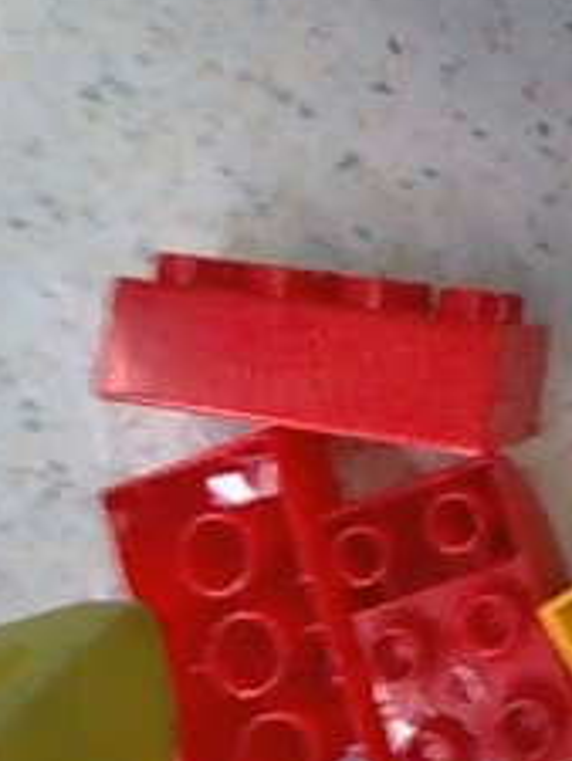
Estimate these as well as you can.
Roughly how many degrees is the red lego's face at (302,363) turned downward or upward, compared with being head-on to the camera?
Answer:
upward by 1 degree
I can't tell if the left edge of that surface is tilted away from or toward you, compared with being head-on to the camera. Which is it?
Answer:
away from me
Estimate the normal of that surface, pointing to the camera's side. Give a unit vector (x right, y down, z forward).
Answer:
(-0.42, 0.00, -0.91)
